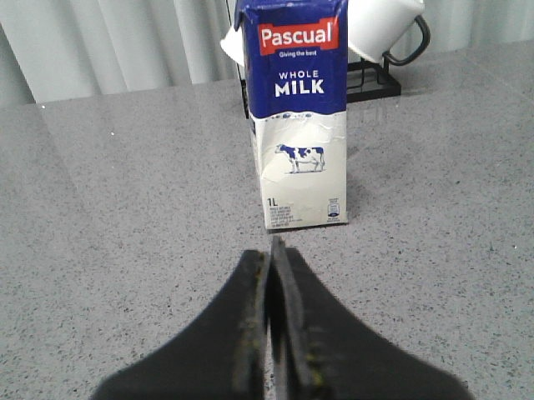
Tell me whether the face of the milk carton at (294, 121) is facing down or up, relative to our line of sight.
Down
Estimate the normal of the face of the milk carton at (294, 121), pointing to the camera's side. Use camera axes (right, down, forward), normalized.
(-0.04, 0.54, -0.84)
